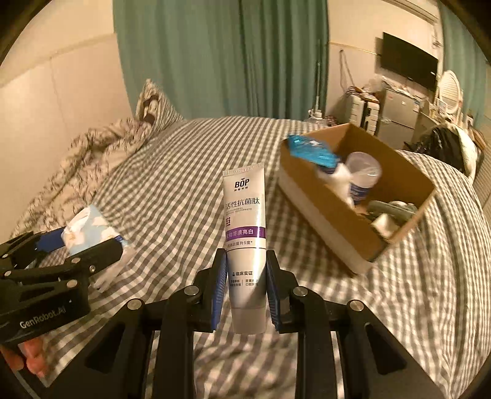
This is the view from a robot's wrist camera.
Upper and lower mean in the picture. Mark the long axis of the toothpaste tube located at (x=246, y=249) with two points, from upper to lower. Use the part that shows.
(x=241, y=163) and (x=250, y=334)
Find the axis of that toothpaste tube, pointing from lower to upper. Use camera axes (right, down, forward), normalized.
(-0.05, -0.93, 0.37)
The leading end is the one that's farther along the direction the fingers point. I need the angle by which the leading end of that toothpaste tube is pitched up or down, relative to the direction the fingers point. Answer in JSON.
{"direction": "up", "degrees": 55}
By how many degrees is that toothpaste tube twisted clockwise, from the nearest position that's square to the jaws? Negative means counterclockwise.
-4
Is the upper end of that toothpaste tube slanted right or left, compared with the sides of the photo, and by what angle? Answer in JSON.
{"direction": "left", "degrees": 3}
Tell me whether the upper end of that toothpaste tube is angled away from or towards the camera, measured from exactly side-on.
away
